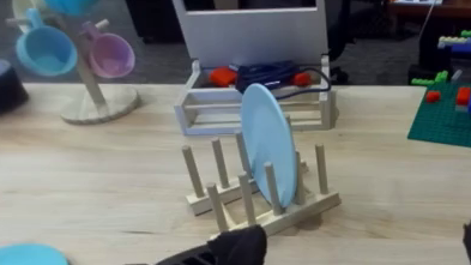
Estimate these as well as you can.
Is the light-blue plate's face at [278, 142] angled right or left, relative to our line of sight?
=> Left
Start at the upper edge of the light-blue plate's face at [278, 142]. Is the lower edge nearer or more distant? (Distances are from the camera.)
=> More distant
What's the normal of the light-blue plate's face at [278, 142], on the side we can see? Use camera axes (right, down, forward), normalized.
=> x=-0.95, y=0.17, z=-0.26
